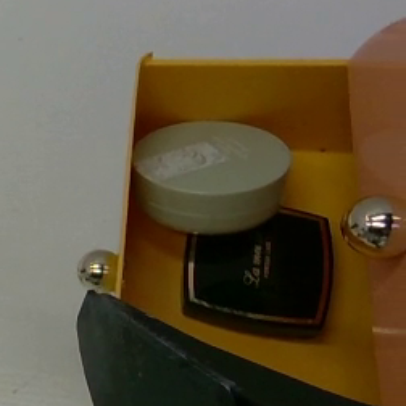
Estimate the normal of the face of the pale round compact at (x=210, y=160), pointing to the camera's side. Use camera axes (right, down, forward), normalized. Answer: [0.09, -0.76, -0.64]
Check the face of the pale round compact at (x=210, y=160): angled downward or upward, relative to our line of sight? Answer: up
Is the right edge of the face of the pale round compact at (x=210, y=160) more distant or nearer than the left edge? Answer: more distant
